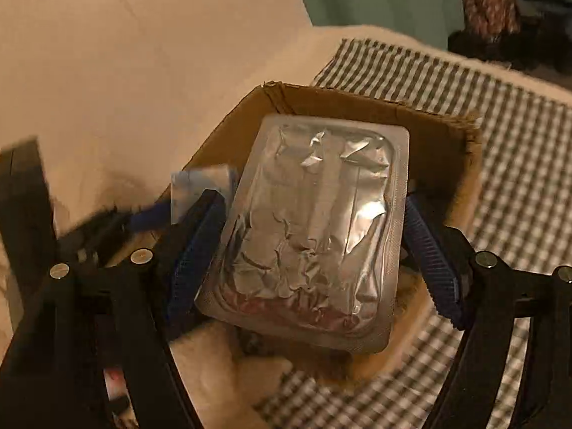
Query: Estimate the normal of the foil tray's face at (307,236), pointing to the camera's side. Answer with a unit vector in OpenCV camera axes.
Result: (-0.16, -0.30, -0.94)
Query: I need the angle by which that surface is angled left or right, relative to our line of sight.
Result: left by 6 deg
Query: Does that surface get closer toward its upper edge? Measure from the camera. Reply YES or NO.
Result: NO
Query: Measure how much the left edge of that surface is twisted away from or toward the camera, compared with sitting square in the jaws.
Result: away by 5 deg
